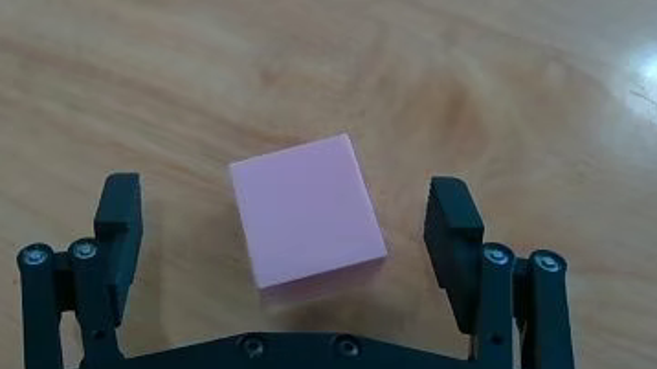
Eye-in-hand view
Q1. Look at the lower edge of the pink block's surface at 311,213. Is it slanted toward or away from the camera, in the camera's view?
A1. Toward

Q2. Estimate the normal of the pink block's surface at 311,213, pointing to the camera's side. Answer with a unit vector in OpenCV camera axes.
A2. x=0.01, y=-0.30, z=-0.95

